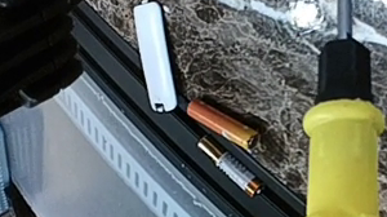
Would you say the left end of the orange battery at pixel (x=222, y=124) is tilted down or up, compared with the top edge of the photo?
up
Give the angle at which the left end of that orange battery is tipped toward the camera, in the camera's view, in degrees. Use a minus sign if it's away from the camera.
-36
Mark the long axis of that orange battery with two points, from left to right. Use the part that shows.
(x=188, y=106) and (x=255, y=143)
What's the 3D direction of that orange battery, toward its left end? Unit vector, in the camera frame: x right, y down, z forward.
[-0.67, -0.37, 0.65]
